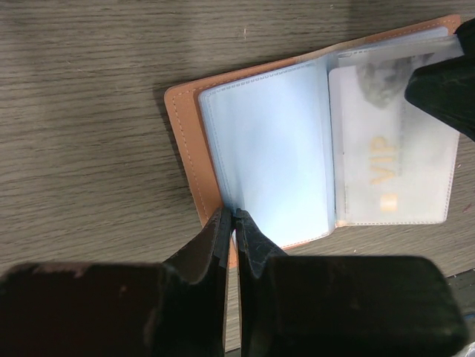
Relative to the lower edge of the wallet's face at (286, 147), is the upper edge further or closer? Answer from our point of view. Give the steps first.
Normal (right, down, forward): (0.28, 0.35, -0.89)
Result: closer
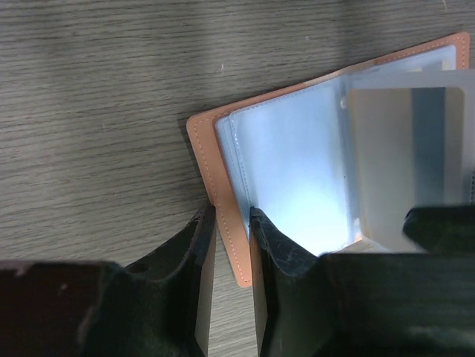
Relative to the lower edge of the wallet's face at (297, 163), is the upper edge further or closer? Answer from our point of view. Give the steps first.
Normal (right, down, forward): (0.20, 0.29, -0.93)
Result: closer
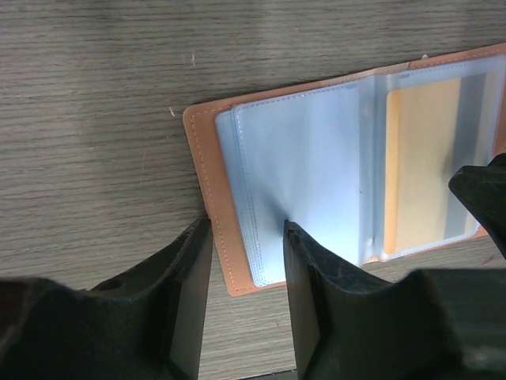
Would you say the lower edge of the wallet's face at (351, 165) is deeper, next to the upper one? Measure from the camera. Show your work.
Normal (right, down, forward): (0.16, 0.39, -0.91)
Result: yes
